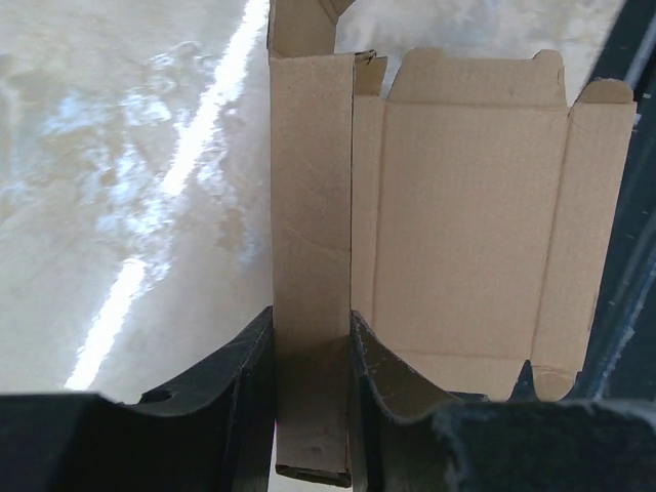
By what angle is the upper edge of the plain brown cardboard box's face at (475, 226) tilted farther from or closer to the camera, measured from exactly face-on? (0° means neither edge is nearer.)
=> closer to the camera by 10°
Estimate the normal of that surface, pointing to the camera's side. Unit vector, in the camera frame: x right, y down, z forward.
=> [-0.10, 0.22, -0.97]
